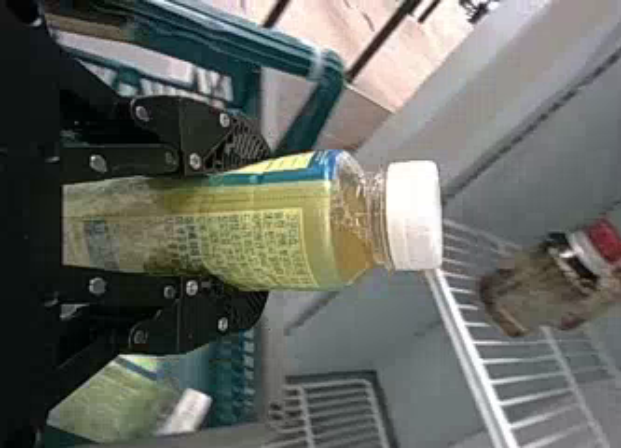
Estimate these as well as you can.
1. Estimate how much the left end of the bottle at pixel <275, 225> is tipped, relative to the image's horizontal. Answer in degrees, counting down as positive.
3
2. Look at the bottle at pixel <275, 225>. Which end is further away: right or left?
Left.
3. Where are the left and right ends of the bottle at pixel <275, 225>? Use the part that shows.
<63, 236> and <441, 217>
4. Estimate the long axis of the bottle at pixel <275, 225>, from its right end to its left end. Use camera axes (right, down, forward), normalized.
(-0.96, 0.05, 0.27)
